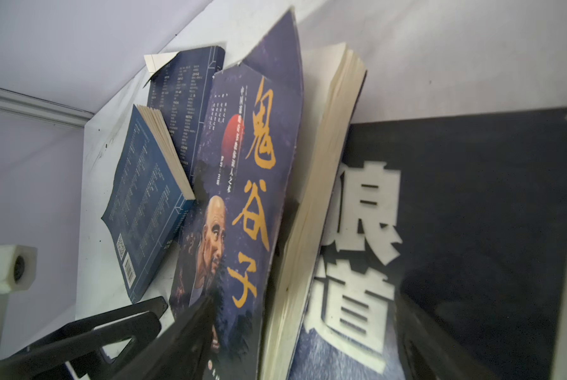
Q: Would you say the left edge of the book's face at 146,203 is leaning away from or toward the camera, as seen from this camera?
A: Away from the camera
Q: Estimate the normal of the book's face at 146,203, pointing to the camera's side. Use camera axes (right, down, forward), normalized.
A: [-0.61, 0.06, -0.79]
